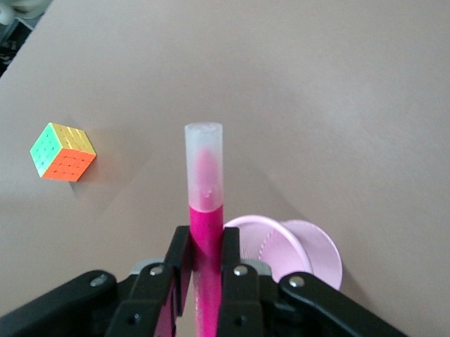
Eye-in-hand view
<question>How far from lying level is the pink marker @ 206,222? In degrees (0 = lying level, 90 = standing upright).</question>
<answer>25 degrees</answer>
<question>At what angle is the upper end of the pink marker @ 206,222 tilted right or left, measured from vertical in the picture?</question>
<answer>left by 2 degrees</answer>
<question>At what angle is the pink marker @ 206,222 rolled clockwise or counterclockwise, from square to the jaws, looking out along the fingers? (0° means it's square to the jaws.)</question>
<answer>0 degrees</answer>
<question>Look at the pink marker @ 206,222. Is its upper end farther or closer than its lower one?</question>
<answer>closer</answer>
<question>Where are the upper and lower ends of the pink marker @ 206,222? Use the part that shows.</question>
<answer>203,123 and 210,336</answer>
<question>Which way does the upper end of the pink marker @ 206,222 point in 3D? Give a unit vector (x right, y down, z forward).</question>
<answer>x=-0.01, y=-0.93, z=-0.36</answer>
